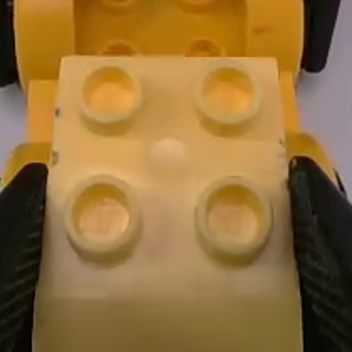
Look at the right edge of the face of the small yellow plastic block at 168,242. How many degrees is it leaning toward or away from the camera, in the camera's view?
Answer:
2° away from the camera
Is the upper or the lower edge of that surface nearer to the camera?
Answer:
The lower edge
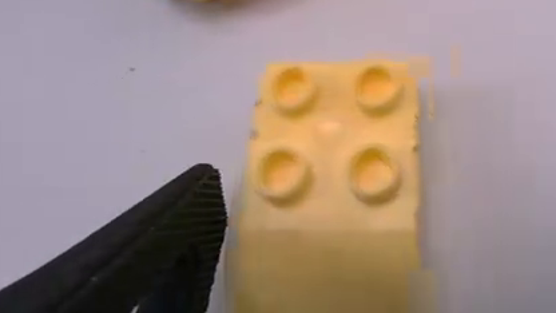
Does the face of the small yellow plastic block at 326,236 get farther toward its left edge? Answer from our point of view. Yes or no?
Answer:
Yes
